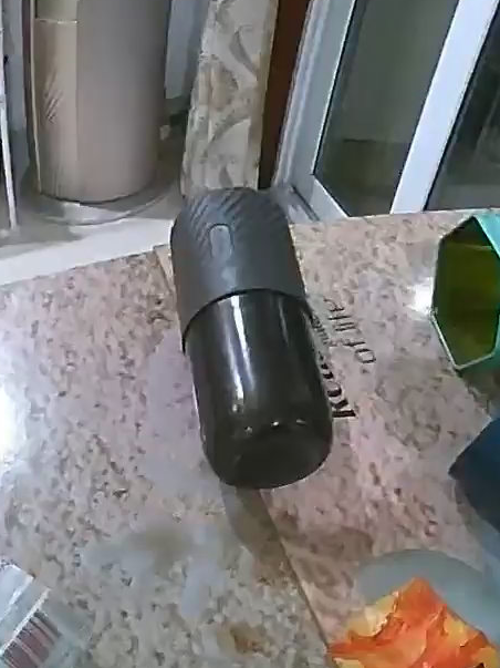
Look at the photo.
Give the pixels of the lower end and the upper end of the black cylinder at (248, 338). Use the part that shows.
(268, 488) and (231, 188)

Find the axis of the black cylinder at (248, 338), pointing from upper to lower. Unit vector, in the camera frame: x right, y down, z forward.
x=0.11, y=0.81, z=-0.57

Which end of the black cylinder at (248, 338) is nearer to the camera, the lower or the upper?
the lower end

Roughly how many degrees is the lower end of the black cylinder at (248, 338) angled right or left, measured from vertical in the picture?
7 degrees right

